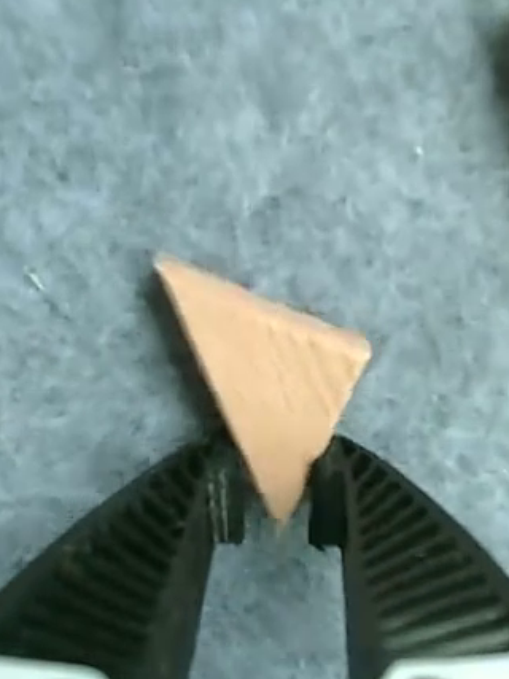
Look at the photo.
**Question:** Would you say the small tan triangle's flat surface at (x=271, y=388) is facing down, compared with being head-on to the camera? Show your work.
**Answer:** Normal (right, down, forward): [-0.07, 0.26, -0.96]
Result: yes

